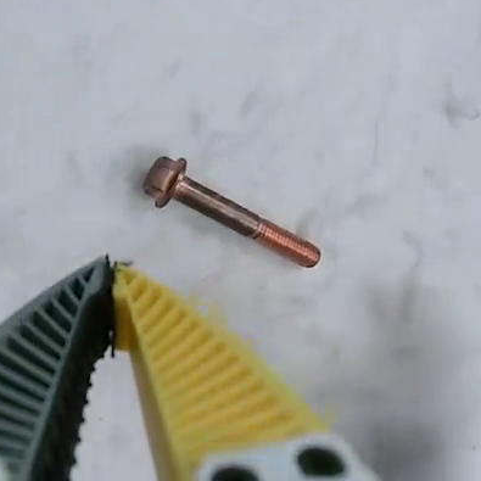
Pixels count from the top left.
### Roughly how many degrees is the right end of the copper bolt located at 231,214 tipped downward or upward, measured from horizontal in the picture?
down by 28 degrees

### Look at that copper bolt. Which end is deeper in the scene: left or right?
right

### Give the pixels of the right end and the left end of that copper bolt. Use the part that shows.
319,261 and 148,170

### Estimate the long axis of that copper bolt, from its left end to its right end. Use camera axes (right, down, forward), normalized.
[0.82, 0.43, 0.38]

